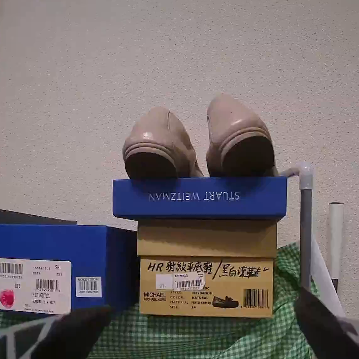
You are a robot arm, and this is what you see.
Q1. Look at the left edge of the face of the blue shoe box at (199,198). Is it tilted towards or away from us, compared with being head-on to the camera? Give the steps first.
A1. Normal (right, down, forward): [-0.23, -0.07, -0.97]
Result: away

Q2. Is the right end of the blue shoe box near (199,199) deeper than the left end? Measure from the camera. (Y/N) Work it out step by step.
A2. Ends: right (286,198); left (112,200)
Axis, left to right (right, down, forward): [0.97, -0.03, -0.23]
Result: N

